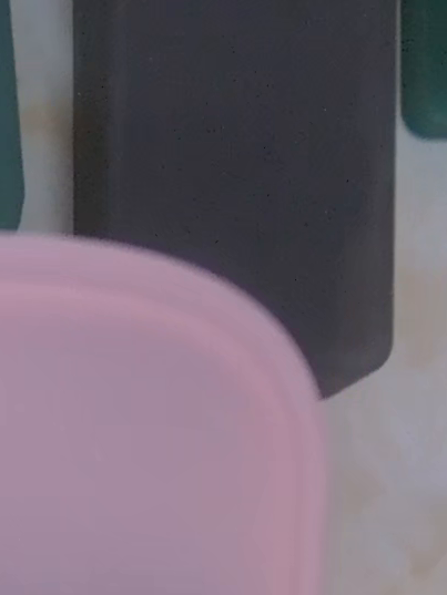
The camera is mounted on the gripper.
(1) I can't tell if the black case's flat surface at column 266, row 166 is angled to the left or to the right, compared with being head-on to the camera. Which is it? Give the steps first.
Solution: Normal (right, down, forward): [0.41, -0.35, -0.84]
Result: right
